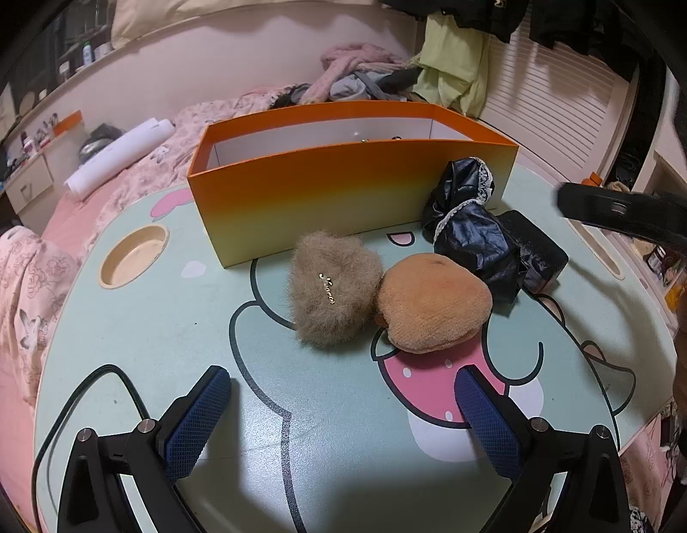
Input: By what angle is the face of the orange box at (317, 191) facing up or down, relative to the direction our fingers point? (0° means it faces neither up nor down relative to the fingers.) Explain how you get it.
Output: Normal (right, down, forward): x=0.38, y=0.68, z=-0.63
Fingers: x=-0.01, y=-0.17, z=0.99
Result: Down by 37°
